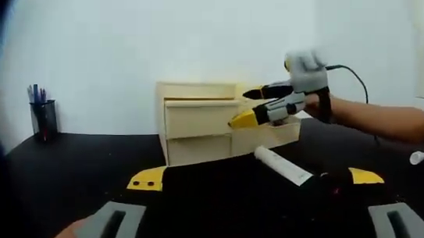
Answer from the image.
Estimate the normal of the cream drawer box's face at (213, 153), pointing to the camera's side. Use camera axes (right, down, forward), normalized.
(0.38, 0.21, -0.90)
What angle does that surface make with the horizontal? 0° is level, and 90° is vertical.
89°.
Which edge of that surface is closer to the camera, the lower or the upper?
The upper edge.
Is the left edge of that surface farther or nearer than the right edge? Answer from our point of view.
Nearer.
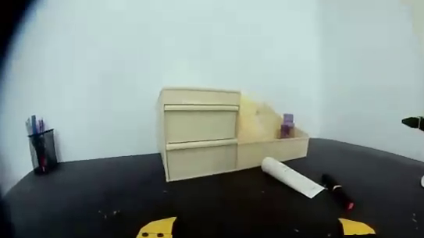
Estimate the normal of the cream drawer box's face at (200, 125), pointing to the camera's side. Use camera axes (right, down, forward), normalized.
(0.36, 0.08, -0.93)
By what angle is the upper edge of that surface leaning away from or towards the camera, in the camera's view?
Towards the camera by 7°.
